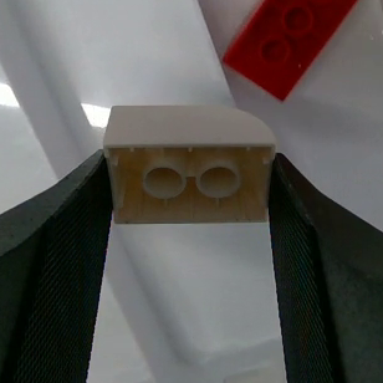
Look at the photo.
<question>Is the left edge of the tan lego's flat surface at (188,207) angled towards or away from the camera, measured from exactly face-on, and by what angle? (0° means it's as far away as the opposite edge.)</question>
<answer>2 deg away from the camera</answer>
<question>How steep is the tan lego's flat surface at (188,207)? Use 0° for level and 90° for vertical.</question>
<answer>6 deg</answer>
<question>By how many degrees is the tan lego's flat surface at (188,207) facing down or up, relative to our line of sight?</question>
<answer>34 deg down</answer>
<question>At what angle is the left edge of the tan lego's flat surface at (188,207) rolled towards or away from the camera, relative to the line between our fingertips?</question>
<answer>1 deg towards the camera</answer>
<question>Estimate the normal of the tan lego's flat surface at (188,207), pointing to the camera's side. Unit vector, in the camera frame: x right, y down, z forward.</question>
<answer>x=-0.02, y=0.54, z=-0.84</answer>
